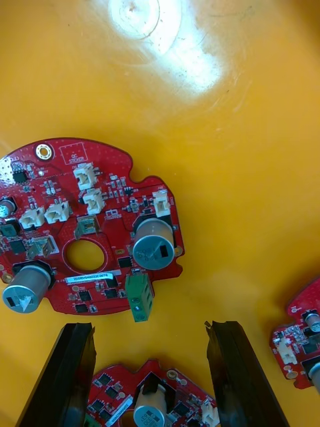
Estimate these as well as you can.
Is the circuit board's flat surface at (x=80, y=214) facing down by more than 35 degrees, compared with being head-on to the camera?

nope

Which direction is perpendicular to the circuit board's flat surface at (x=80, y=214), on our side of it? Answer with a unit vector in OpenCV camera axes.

[0.00, 0.43, -0.90]

